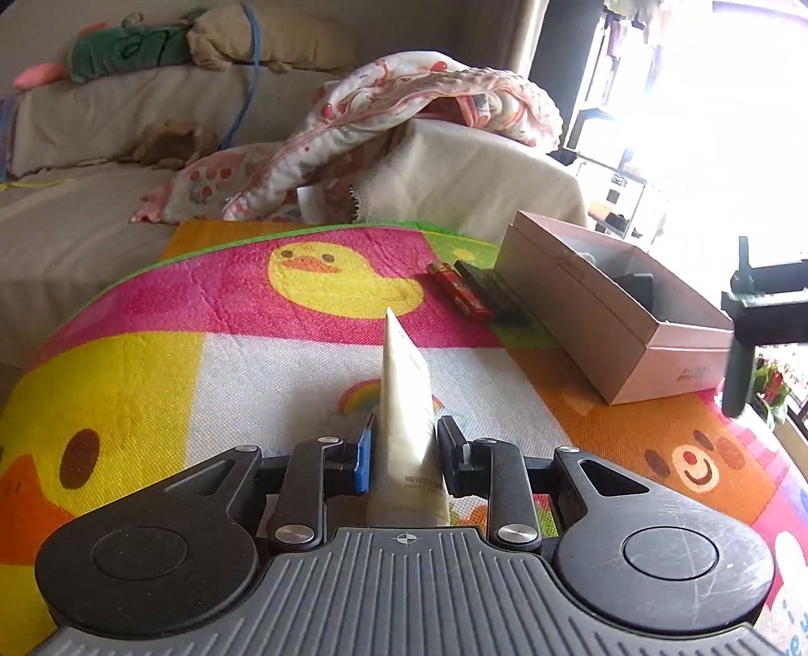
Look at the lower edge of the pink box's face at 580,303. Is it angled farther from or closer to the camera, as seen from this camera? closer
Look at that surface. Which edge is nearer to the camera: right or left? right
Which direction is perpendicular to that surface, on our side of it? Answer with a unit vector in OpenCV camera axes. (-0.94, -0.07, -0.35)
